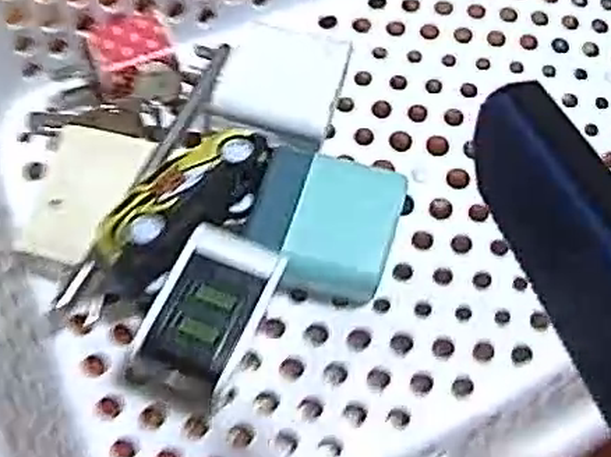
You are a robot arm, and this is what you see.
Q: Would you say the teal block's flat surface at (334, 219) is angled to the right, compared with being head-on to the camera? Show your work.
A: Normal (right, down, forward): (0.11, -0.34, -0.93)
Result: yes
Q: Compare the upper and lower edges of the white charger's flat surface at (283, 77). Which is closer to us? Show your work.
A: Normal (right, down, forward): (0.08, -0.42, -0.90)
Result: the lower edge
